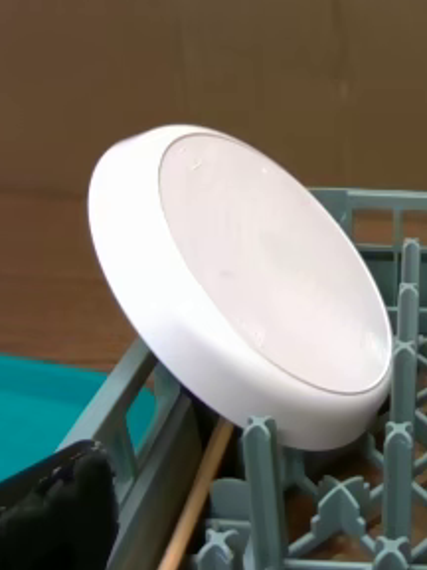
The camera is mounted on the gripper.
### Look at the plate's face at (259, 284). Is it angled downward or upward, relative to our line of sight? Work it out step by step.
Normal (right, down, forward): (0.63, -0.53, -0.57)
Result: up

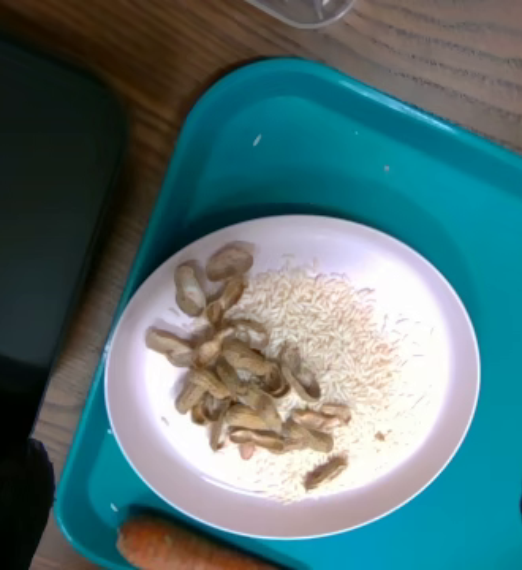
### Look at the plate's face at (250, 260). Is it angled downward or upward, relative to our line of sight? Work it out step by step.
Normal (right, down, forward): (0.02, 0.35, -0.94)
Result: down

